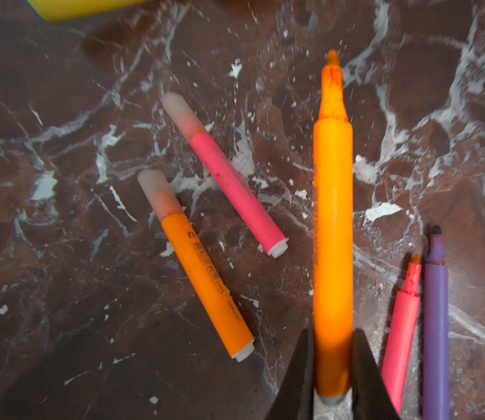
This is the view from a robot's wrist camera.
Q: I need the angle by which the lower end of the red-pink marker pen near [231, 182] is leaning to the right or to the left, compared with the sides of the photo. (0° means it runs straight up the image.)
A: To the right by 36 degrees
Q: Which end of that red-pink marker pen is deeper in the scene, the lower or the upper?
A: The upper end
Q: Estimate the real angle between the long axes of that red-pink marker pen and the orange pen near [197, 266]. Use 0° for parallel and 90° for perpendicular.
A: 5 degrees
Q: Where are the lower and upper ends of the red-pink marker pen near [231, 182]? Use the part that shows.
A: [283, 253] and [166, 93]
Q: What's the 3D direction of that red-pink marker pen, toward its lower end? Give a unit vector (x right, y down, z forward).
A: x=0.56, y=0.76, z=-0.33
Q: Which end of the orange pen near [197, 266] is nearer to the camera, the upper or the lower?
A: The lower end
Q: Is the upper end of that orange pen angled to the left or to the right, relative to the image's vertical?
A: To the left
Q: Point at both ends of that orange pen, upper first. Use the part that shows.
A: [144, 169] and [247, 356]
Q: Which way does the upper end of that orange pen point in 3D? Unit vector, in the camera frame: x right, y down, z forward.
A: x=-0.48, y=-0.82, z=0.32
